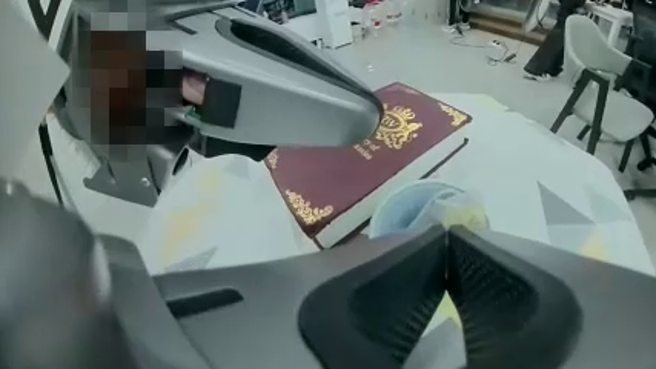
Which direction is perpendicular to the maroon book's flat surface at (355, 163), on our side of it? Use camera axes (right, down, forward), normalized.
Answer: (-0.31, -0.63, -0.71)
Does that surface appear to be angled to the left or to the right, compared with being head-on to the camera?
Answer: Left.
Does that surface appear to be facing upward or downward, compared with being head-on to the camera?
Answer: Up.
